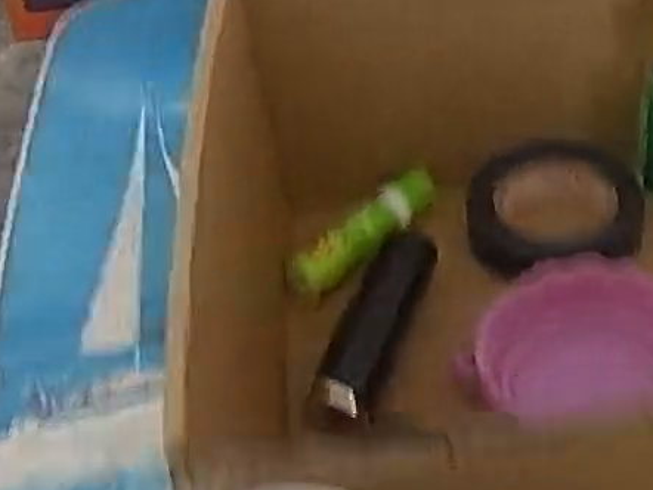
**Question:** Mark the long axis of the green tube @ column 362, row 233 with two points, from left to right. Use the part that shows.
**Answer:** column 294, row 290 and column 432, row 176

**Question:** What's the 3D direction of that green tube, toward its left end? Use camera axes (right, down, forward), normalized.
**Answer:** (-0.70, 0.55, -0.46)

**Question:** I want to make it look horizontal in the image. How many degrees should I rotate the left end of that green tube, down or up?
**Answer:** Turn it up by 40°

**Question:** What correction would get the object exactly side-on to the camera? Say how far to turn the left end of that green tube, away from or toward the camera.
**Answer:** Turn it away from the camera by 29°

